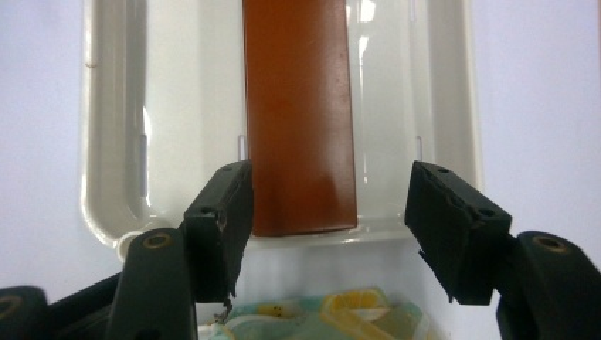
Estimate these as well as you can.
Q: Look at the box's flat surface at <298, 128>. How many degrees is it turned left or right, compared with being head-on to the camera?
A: 10 deg right
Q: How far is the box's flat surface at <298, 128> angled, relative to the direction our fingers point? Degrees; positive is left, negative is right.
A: -11
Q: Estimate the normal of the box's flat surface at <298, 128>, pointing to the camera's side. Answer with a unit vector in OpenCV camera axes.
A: (0.18, -0.05, -0.98)
